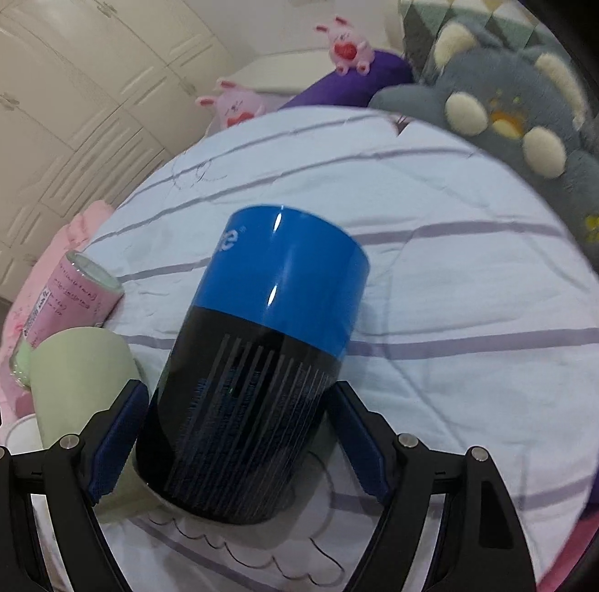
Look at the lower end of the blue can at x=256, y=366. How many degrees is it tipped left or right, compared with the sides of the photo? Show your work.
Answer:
Ends: lower x=198, y=515; upper x=306, y=212
Result: 20 degrees left
